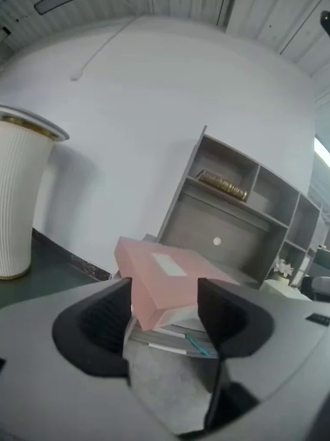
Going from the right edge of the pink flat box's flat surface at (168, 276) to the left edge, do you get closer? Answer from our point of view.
Yes.
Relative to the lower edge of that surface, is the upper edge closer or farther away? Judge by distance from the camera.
Farther away.
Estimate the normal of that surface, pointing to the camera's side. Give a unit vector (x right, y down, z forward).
x=0.39, y=-0.91, z=-0.12
